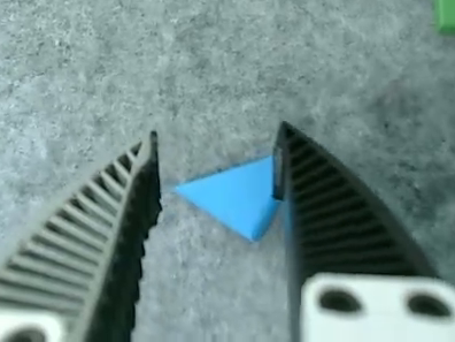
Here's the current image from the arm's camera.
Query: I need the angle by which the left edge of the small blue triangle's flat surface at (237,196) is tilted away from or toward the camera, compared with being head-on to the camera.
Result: away from the camera by 13 degrees
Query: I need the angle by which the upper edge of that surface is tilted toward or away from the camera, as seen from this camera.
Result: away from the camera by 3 degrees
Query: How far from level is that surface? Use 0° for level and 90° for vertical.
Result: 1 degree
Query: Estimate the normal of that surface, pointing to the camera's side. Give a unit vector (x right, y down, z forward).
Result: [-0.24, -0.10, -0.96]
